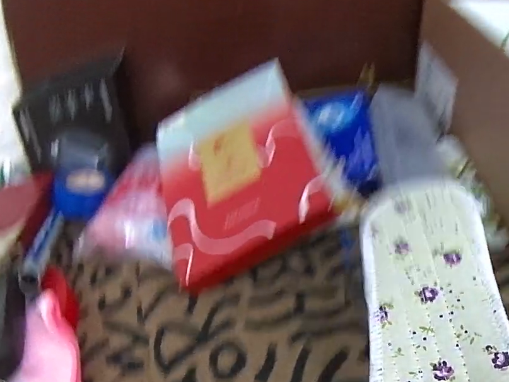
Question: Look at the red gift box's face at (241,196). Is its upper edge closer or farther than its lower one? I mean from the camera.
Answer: farther

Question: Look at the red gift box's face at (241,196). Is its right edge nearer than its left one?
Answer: yes

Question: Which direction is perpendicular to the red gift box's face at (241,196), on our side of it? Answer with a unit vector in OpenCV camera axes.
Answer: x=-0.40, y=-0.51, z=-0.76

